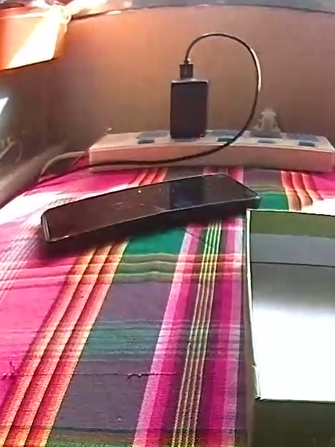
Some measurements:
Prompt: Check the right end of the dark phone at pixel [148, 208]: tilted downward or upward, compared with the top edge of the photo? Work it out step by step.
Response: Ends: right [257, 191]; left [42, 235]
Result: Upward.

